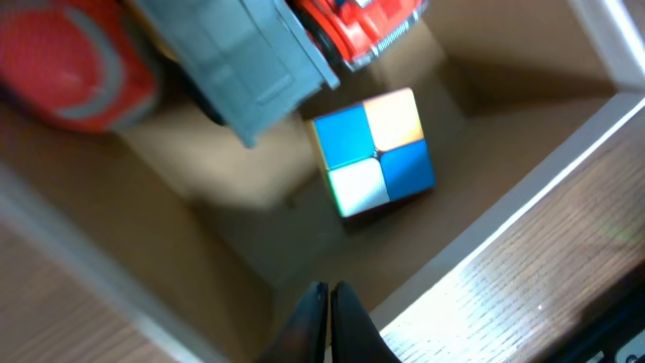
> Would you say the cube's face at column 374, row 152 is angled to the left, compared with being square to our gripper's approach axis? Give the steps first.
Normal (right, down, forward): [0.13, 0.16, -0.98]
Fingers: [0.01, -0.44, 0.90]
Result: no
